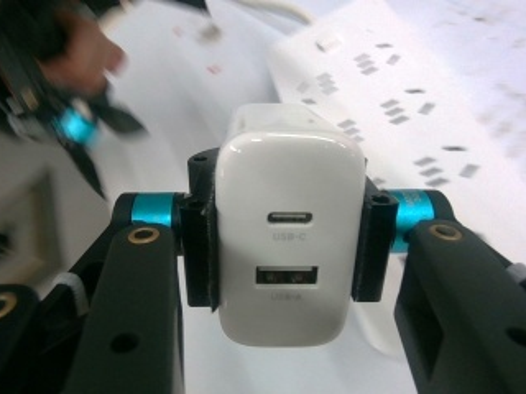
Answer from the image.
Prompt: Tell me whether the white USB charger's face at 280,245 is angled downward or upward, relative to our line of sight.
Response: down

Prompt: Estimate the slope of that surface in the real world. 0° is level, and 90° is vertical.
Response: 52°

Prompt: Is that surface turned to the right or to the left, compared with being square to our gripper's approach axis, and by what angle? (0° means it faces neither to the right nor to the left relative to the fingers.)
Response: left by 3°

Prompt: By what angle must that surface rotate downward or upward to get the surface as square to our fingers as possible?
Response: turn it up by 2°

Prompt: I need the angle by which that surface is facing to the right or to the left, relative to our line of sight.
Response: right by 3°

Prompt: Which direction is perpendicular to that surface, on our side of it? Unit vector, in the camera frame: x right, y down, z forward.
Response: x=0.00, y=0.34, z=-0.94

